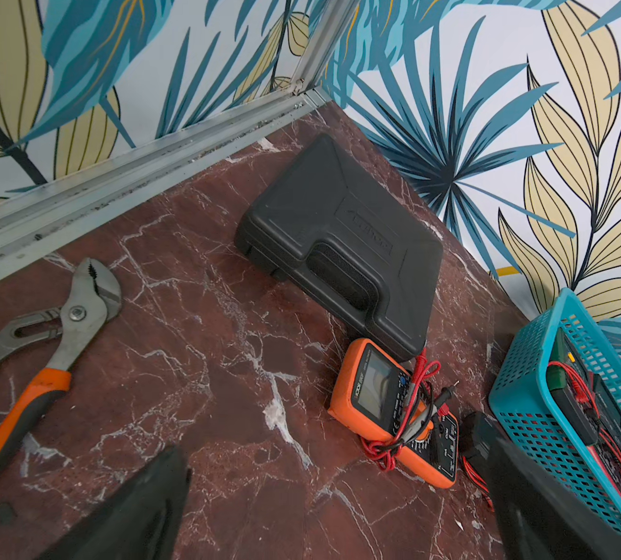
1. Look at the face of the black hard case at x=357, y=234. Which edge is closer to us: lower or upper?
The lower edge.
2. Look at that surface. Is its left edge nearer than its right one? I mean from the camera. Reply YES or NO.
YES
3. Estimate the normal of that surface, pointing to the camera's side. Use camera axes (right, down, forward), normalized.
x=0.46, y=-0.41, z=-0.79
